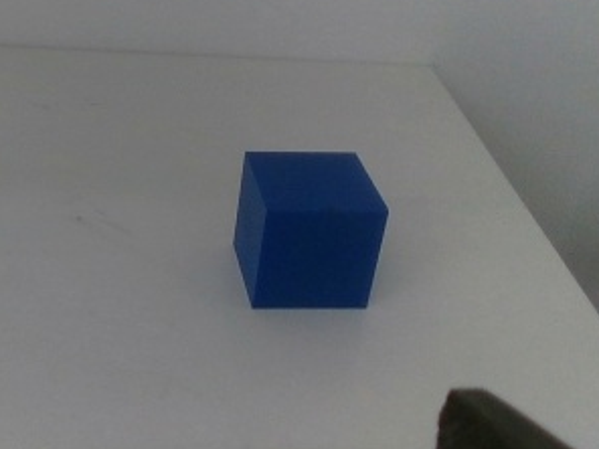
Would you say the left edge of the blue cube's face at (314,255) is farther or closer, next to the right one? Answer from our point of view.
closer
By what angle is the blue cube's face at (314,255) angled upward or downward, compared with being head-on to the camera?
42° down
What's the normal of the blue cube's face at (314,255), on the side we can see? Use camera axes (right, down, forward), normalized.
(0.20, 0.63, -0.75)
